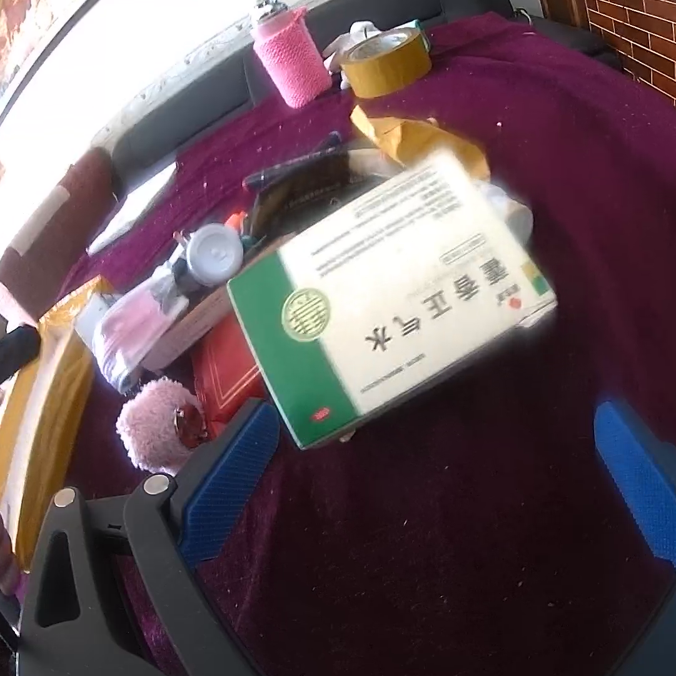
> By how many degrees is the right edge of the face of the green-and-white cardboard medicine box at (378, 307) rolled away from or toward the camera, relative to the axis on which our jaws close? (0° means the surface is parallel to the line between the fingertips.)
toward by 4°
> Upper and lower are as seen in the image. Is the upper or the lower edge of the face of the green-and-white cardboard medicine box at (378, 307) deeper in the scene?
upper
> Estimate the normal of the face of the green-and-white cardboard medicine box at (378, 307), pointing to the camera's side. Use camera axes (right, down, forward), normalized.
x=-0.32, y=-0.14, z=-0.94
